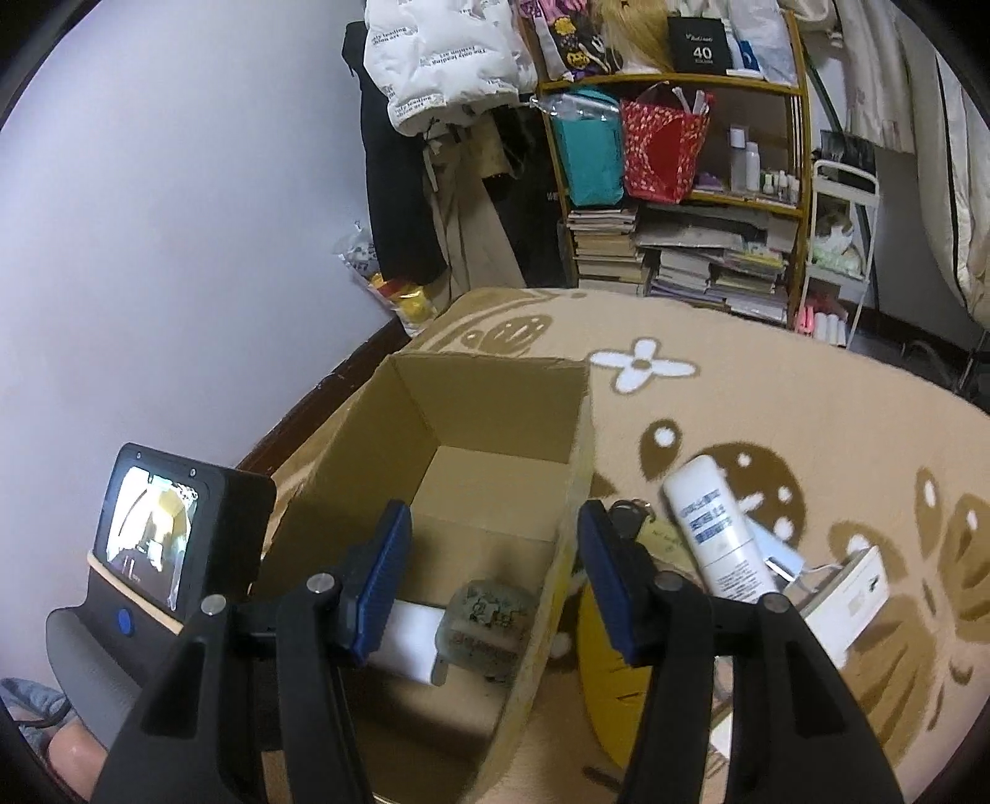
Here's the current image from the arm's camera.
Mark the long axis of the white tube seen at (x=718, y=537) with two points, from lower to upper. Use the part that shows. (x=751, y=606) and (x=679, y=468)
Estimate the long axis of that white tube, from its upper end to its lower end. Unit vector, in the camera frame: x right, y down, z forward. (0.34, 0.77, -0.55)
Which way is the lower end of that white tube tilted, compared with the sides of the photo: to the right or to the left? right
